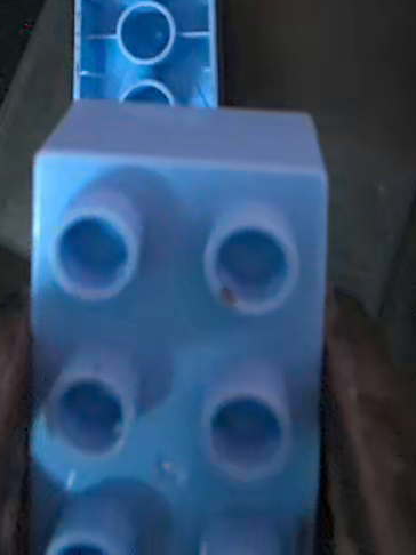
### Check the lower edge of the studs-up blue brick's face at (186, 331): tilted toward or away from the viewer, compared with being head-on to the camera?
away

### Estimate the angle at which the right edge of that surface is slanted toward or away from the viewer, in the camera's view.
toward by 5 deg

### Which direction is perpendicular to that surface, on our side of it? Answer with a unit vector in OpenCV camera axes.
(-0.05, 0.33, -0.94)

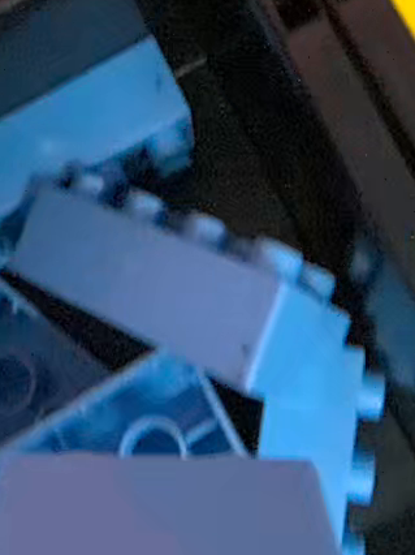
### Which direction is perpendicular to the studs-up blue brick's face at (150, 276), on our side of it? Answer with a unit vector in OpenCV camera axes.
(-0.51, -0.17, -0.84)

